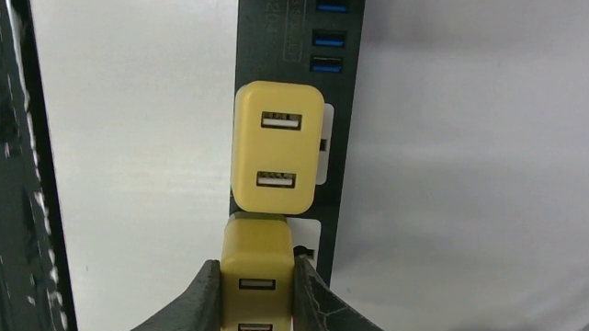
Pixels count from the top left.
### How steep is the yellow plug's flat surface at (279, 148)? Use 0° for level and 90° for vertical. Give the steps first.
Normal (right, down, forward): [0.10, 0.12, -0.99]
Up: [-0.08, 0.18, -0.98]
Result: 11°.

